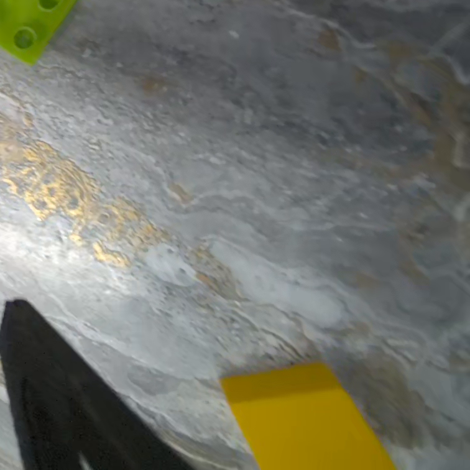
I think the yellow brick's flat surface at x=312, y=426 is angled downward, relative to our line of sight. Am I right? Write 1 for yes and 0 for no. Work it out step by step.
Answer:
Normal (right, down, forward): [-0.08, -0.39, -0.92]
Result: 0
